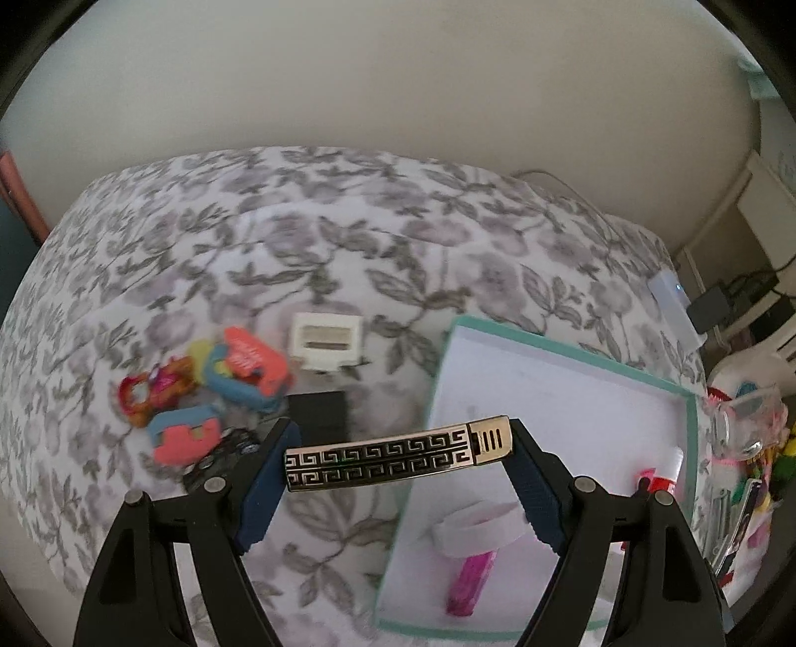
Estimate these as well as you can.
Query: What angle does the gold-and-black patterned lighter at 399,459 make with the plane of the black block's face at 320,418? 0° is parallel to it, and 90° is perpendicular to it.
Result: 3 degrees
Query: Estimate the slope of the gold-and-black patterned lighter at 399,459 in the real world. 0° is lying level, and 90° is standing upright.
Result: 1 degree
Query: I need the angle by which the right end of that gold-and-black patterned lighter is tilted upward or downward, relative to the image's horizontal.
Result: 9 degrees up
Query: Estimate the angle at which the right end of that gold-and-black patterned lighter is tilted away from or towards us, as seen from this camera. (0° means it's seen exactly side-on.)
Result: 4 degrees away
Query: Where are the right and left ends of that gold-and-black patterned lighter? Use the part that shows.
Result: 513,436 and 283,470
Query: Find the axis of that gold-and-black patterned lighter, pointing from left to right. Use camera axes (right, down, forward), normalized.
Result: (0.99, -0.11, 0.12)
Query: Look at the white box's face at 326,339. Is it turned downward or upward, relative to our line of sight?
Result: Up
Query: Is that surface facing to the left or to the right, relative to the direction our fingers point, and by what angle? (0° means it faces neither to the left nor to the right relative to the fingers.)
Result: 2 degrees right
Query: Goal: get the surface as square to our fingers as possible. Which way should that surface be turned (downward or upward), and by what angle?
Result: Turn it 27 degrees down
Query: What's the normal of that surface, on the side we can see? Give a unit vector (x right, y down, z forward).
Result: (0.05, -0.26, -0.97)
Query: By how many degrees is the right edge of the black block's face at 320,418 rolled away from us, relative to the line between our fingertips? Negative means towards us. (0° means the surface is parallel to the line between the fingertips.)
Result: 6
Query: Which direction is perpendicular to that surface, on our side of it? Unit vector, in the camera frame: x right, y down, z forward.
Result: (0.12, -0.39, -0.91)
